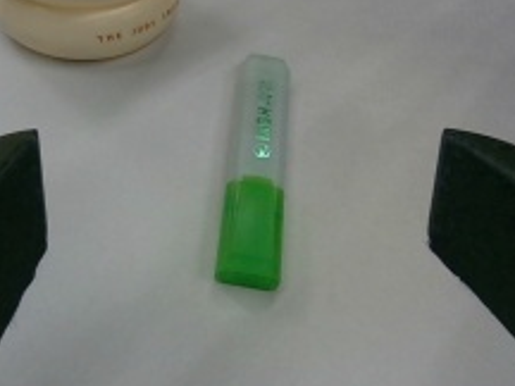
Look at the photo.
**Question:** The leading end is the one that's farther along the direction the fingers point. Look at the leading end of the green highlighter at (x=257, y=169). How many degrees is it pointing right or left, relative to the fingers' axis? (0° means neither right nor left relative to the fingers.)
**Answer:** 9° right

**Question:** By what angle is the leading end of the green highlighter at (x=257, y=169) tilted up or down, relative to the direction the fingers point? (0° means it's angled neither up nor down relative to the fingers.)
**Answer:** 30° up

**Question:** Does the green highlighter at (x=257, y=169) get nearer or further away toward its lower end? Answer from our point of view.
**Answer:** nearer

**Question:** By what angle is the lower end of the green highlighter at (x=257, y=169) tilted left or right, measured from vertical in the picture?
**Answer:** 4° left

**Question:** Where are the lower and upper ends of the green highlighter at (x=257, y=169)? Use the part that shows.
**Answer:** (x=249, y=286) and (x=265, y=56)

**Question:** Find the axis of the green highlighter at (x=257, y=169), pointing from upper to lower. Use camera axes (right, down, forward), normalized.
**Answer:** x=-0.06, y=0.82, z=-0.57

